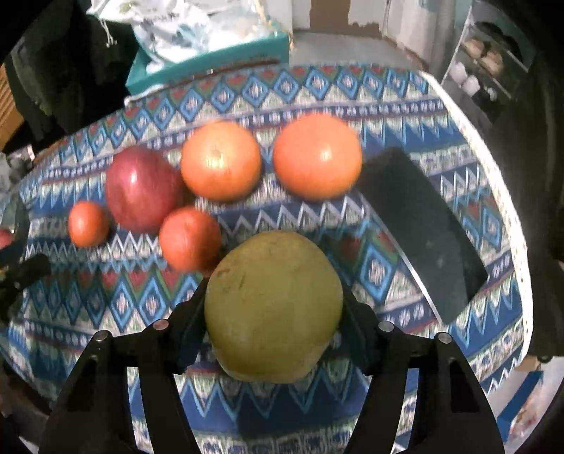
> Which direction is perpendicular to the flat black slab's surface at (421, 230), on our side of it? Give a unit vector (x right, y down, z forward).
x=-0.11, y=-0.34, z=-0.94
